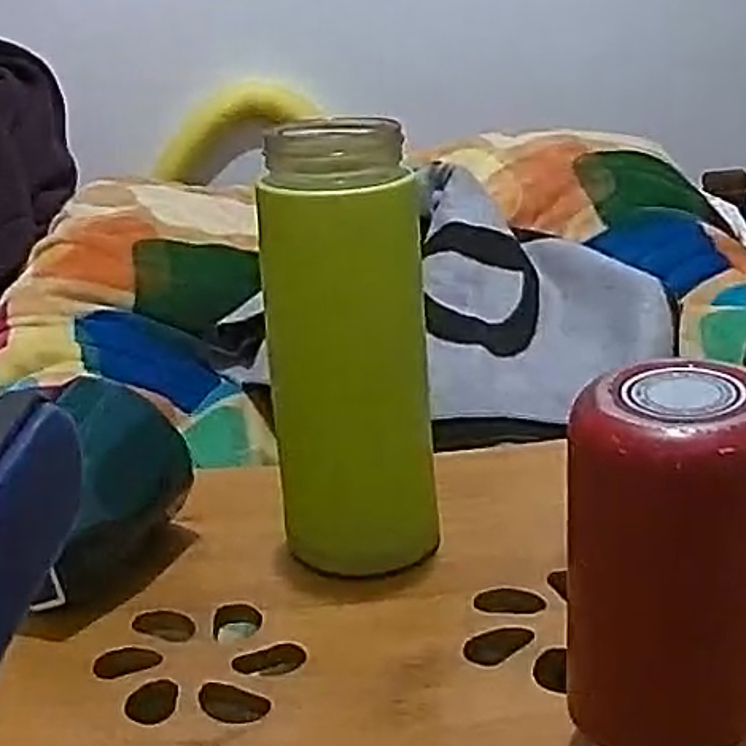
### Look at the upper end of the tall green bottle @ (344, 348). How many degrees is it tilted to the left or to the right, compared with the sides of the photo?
5 degrees to the left

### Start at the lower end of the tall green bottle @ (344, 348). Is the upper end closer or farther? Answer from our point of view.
closer

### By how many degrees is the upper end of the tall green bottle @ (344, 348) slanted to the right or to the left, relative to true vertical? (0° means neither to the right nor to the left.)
1 degree to the left

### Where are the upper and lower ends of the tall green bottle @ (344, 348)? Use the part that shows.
(325, 119) and (368, 575)

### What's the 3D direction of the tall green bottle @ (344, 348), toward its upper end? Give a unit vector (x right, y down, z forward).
(-0.07, -0.92, -0.38)

